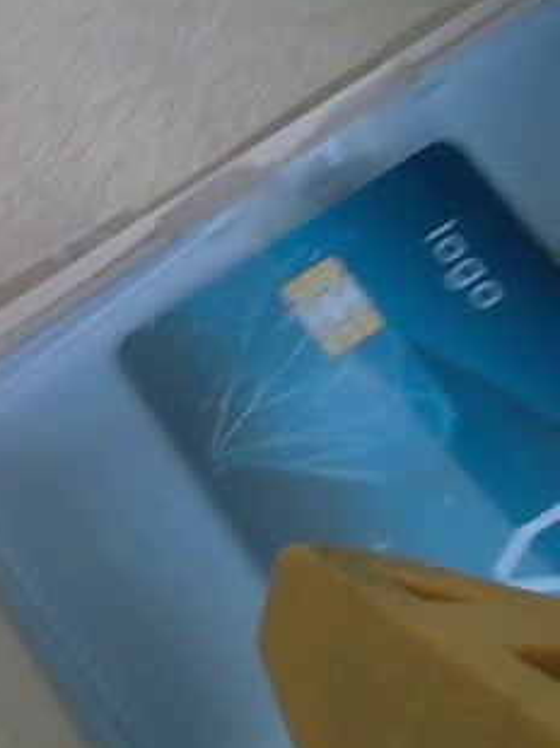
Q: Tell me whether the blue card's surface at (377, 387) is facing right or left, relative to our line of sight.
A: Right
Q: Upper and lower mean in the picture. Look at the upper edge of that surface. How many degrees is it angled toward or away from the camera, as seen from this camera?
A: 4 degrees away from the camera
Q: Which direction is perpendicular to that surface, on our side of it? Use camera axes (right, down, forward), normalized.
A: [0.34, -0.07, -0.94]
